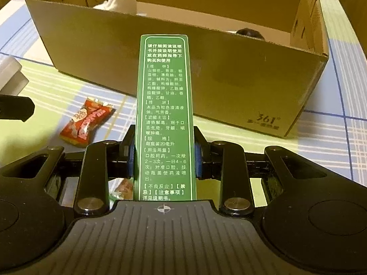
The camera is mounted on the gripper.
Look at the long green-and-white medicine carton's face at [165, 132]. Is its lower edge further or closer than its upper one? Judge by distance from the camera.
closer
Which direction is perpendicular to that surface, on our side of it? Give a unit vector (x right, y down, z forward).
[0.05, -0.34, -0.94]
